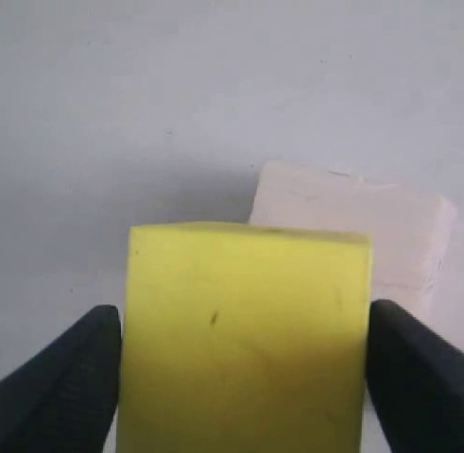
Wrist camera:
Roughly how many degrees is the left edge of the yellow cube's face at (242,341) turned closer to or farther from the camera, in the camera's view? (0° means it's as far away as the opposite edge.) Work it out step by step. Normal (right, down, forward): x=-0.03, y=-0.01, z=-1.00
Result: farther from the camera by 1 degree
